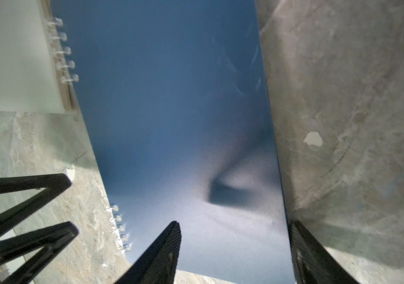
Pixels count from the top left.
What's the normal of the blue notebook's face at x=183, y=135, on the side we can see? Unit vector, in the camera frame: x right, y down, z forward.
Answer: (-0.48, 0.28, -0.83)
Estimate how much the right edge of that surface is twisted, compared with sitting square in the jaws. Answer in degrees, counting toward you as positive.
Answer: 19
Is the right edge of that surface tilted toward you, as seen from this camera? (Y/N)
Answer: Y
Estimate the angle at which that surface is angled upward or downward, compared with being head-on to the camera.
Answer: 18 degrees downward.
